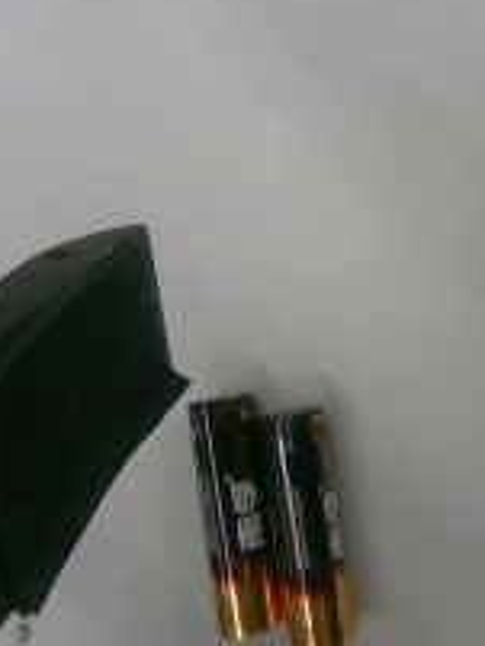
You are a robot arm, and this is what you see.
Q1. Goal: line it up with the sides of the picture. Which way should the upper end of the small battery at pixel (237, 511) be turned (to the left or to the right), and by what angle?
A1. turn it 7° right

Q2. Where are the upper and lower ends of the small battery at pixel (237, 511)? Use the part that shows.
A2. (223, 397) and (253, 635)

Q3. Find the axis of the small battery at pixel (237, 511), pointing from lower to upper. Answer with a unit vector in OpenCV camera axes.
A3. (-0.13, -0.99, 0.05)

